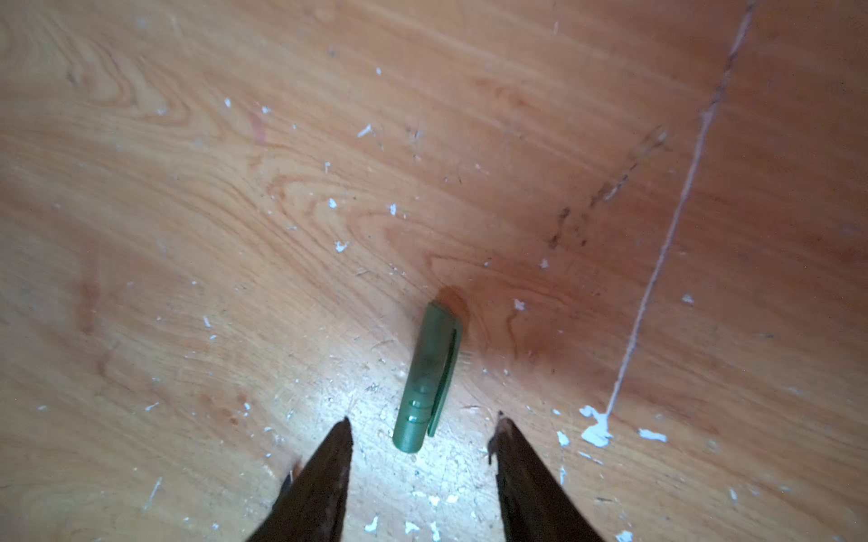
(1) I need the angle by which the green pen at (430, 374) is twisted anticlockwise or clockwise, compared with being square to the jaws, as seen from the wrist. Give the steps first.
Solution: Ends: upper (448, 305); lower (409, 453)
Axis, lower to upper (right, down, forward): (0.27, -0.96, 0.00)
Fingers: (-0.04, -0.47, 0.88)
Result: Clockwise by 18°.
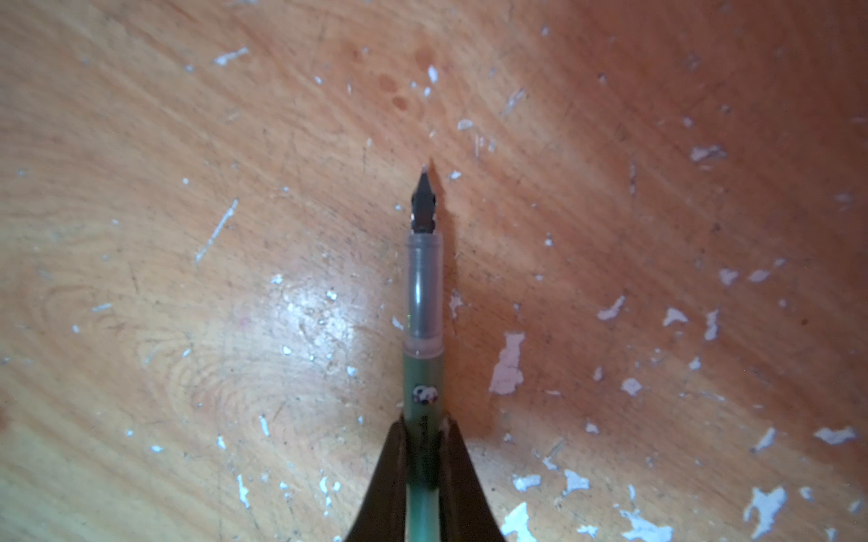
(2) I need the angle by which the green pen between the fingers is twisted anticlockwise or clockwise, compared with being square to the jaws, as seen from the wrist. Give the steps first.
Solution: Ends: upper (422, 165); lower (425, 541)
Axis, lower to upper (right, down, forward): (0.00, -0.99, -0.11)
Fingers: (-0.04, -0.47, 0.88)
Result: 0°.
